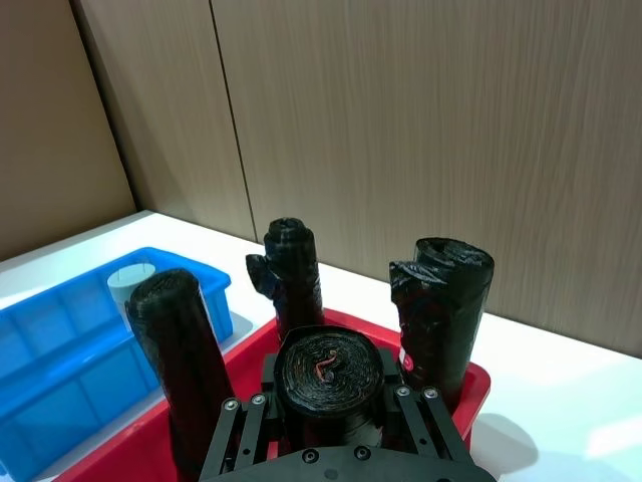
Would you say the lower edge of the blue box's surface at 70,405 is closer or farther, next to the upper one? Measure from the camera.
farther
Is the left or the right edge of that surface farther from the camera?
the right edge
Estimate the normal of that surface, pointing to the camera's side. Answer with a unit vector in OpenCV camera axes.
(0.80, 0.25, -0.55)
